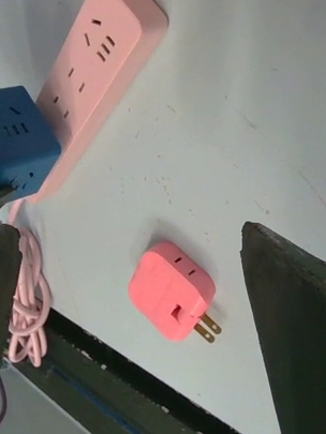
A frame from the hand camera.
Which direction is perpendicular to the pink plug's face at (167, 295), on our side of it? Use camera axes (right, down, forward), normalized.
[-0.61, 0.39, -0.69]
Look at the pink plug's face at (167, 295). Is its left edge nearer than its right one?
No.
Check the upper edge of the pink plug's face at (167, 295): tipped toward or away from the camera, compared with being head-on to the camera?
Toward.
